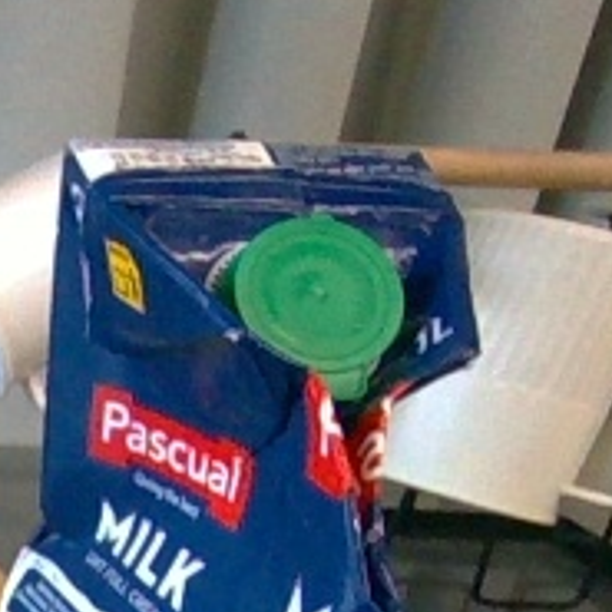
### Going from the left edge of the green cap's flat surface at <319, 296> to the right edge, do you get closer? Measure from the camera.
no

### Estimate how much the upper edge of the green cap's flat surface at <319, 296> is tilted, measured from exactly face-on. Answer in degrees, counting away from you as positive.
45

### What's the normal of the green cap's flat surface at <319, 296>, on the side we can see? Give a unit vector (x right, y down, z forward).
(0.34, -0.66, -0.67)

